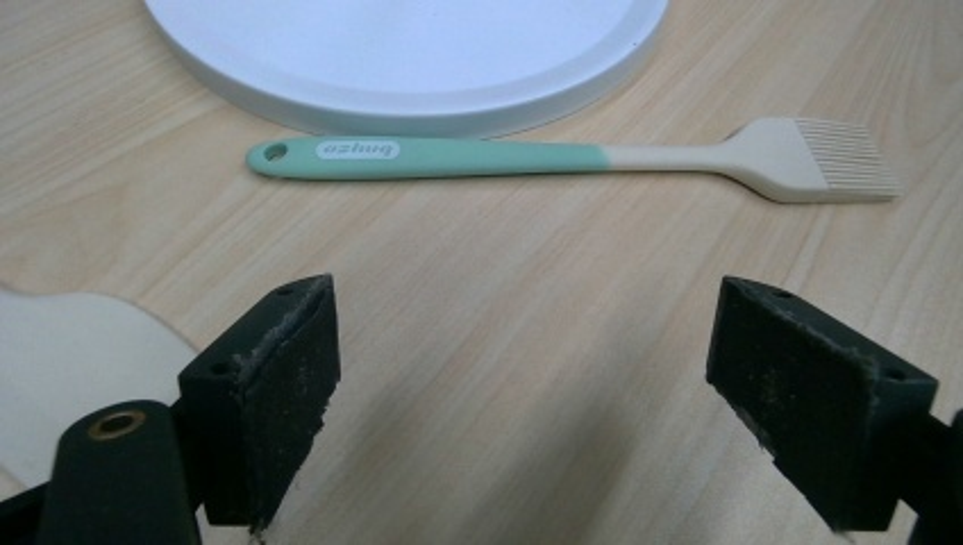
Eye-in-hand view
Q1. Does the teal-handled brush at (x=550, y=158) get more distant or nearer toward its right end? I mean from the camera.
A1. More distant.

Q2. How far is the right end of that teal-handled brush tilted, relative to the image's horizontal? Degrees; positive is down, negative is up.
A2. 0

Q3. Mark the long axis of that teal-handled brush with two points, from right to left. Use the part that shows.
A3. (x=907, y=157) and (x=248, y=160)

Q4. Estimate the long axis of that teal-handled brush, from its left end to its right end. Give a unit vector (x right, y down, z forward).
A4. [1.00, -0.02, 0.08]

